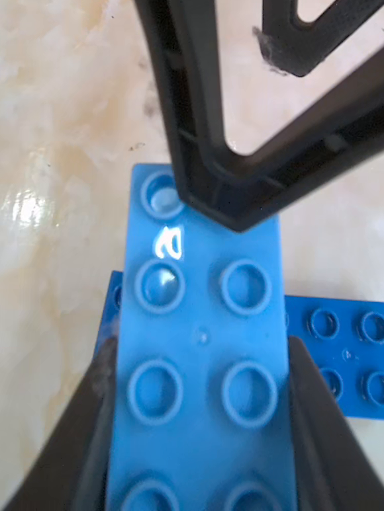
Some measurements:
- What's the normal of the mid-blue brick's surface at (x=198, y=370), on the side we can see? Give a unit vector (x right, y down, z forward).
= x=0.06, y=-0.15, z=-0.99
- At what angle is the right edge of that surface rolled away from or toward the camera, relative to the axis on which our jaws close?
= away by 5 deg
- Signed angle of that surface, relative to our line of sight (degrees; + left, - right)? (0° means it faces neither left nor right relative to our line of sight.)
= -4
